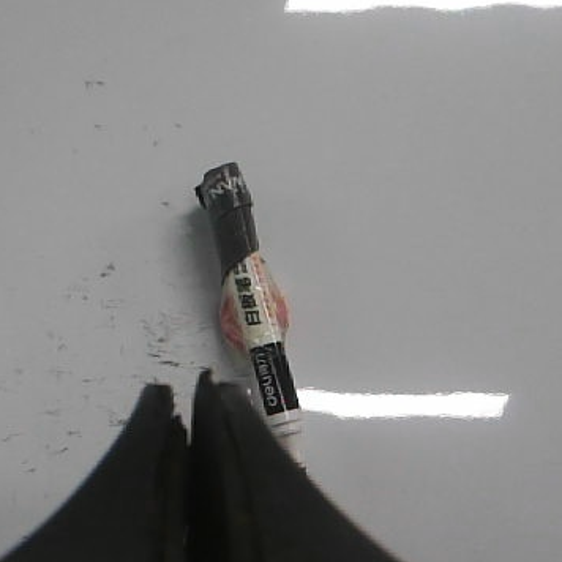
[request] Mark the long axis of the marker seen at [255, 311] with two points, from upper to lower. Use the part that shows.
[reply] [218, 165] and [294, 462]
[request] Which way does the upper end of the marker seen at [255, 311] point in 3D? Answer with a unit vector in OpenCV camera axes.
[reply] x=-0.25, y=-0.96, z=0.15
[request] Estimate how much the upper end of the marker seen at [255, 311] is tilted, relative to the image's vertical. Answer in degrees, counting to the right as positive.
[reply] -14
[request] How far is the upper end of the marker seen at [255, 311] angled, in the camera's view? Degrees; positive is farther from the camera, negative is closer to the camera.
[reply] 7
